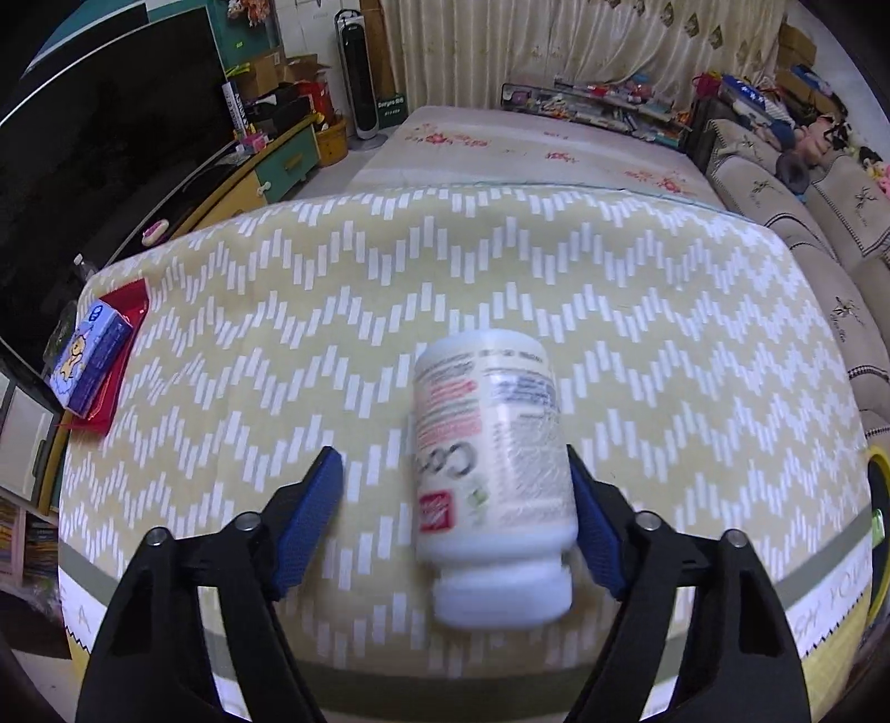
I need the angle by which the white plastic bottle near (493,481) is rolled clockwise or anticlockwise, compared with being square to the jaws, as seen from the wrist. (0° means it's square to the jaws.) 7° anticlockwise.
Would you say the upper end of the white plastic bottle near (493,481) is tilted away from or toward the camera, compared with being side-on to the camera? Away.
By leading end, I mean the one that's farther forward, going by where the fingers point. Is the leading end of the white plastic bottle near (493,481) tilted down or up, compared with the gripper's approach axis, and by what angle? 46° up.
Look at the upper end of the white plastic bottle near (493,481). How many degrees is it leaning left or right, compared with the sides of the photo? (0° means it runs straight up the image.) 7° left.
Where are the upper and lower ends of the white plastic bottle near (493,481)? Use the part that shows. (471,330) and (510,630)
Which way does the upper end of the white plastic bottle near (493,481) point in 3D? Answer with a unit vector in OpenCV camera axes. [-0.09, -0.87, 0.49]
